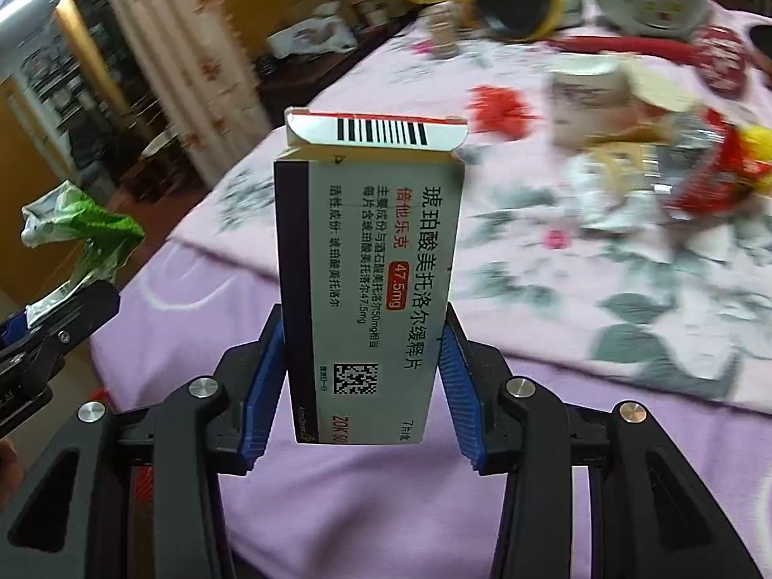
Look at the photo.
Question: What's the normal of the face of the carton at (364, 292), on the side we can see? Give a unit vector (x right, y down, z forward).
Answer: [0.12, 0.50, -0.86]

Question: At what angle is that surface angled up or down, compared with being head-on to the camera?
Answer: Down by 31°

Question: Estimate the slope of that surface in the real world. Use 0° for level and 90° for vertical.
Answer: 70°

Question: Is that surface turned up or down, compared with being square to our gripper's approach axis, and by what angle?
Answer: Down by 5°

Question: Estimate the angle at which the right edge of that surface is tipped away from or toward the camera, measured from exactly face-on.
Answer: Away from the camera by 5°

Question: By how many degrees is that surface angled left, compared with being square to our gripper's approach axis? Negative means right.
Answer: -4

